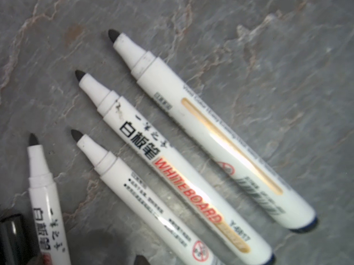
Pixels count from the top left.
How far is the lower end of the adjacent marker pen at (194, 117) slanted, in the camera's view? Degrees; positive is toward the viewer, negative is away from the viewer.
-15
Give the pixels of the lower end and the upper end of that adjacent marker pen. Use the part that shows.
(308, 231) and (109, 30)
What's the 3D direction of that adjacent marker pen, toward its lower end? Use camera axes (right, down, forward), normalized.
x=0.68, y=0.71, z=0.19
